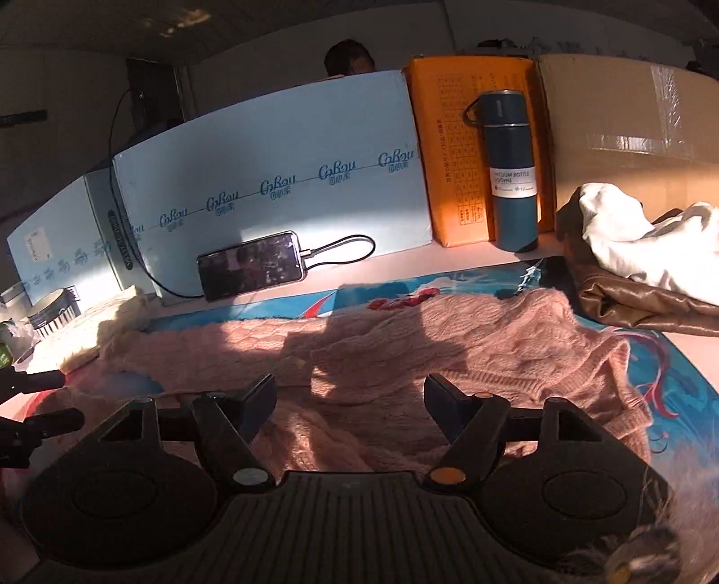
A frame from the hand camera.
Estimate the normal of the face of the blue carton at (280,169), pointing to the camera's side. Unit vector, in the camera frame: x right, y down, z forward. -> [0.10, 0.40, -0.91]
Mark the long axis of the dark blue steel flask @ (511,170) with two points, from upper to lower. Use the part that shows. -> (496,90) and (518,251)
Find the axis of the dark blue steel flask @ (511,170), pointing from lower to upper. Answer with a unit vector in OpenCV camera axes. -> [-0.23, -0.88, -0.42]
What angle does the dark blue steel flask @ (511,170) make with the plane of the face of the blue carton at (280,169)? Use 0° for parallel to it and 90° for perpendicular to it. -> 1°.
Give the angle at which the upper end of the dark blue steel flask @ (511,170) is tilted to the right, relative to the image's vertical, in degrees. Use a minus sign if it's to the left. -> -8
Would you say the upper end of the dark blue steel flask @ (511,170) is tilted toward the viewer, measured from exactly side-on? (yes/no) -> Yes.
